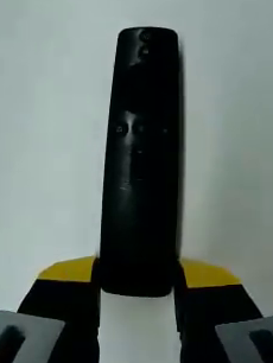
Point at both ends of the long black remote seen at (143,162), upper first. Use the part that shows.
(152,27) and (133,296)
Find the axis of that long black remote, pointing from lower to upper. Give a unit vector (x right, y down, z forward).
x=0.07, y=-0.99, z=0.09
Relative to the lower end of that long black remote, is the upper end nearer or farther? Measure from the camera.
Farther.
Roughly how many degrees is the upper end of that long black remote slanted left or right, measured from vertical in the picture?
Right by 4 deg.
